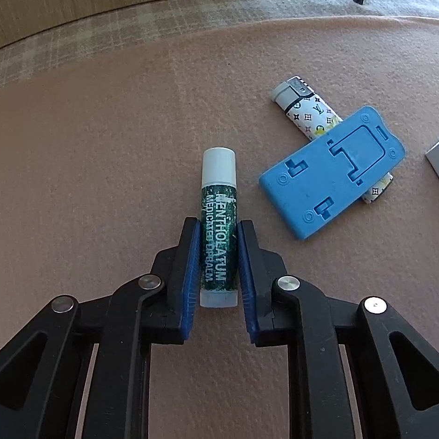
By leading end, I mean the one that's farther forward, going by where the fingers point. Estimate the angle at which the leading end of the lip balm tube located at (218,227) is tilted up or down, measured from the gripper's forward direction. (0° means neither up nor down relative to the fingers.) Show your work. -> Ends: upper (219,147); lower (218,307)
Axis, lower to upper (right, down, forward): x=0.00, y=-0.96, z=0.27
Fingers: x=-0.01, y=-0.48, z=0.88
Result: Up by 45°.
